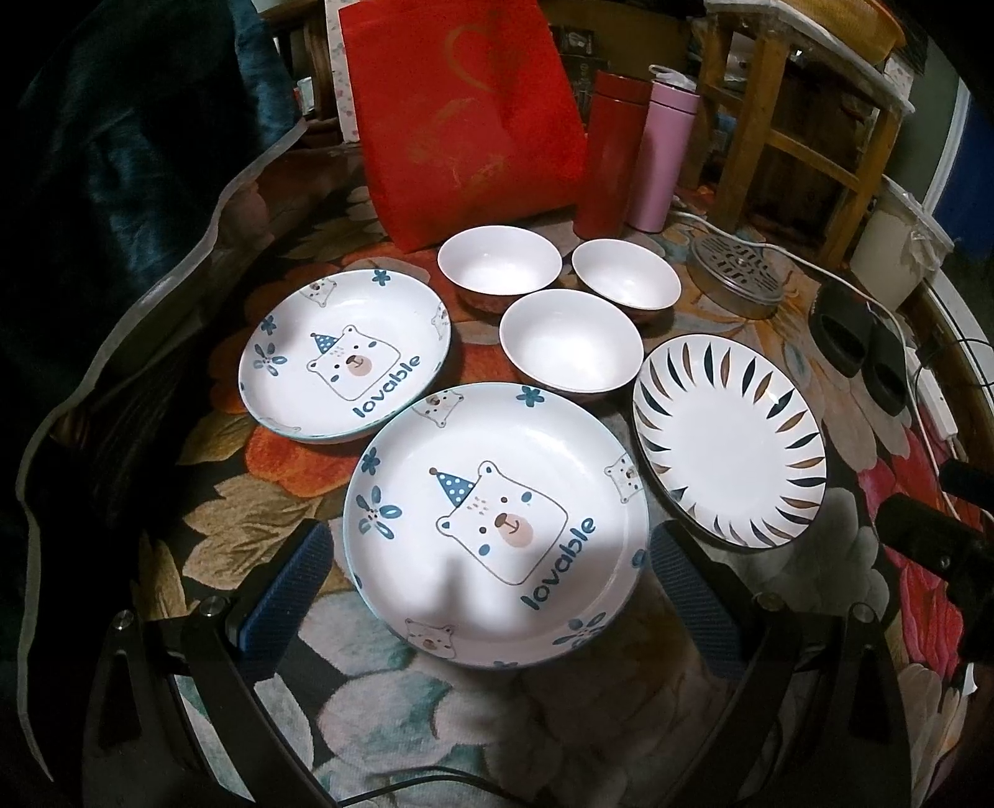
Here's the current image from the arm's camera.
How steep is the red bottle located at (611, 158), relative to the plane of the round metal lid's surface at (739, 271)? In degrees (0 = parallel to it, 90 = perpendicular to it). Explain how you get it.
Ends: lower (594, 242); upper (625, 75)
Axis, upper to lower (right, down, forward): [-0.01, 0.54, 0.84]
Other normal: [0.02, -0.58, -0.82]
Result: 87 degrees
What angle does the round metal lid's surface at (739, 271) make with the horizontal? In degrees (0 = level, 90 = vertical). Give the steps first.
Normal (right, down, forward): [0.02, -0.58, -0.82]
Up: [0.03, -0.56, -0.83]
Result: 2 degrees
